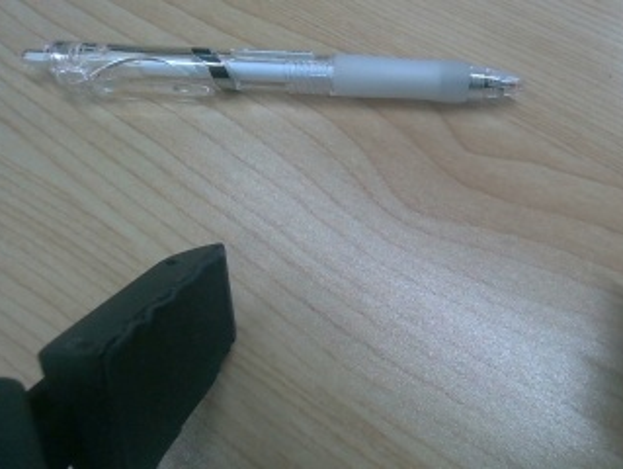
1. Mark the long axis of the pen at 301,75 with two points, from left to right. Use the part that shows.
24,63 and 519,84
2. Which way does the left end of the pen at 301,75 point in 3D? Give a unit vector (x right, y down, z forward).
(-0.96, -0.06, 0.26)
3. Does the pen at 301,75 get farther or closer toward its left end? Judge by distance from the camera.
Farther
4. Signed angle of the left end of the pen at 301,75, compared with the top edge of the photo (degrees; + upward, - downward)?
2
